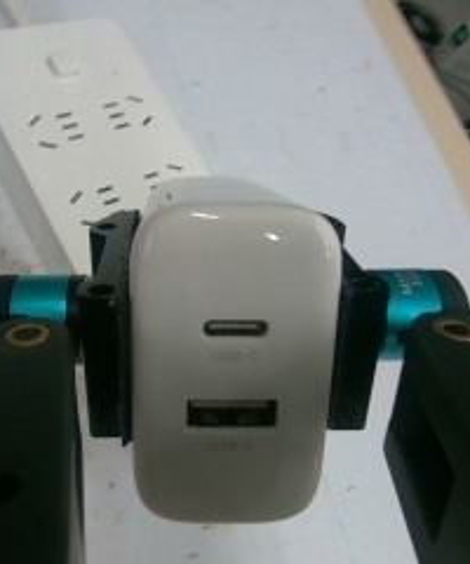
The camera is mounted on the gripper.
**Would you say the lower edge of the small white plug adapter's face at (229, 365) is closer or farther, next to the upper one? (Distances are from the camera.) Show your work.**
Normal (right, down, forward): [0.10, 0.24, -0.97]
Result: farther

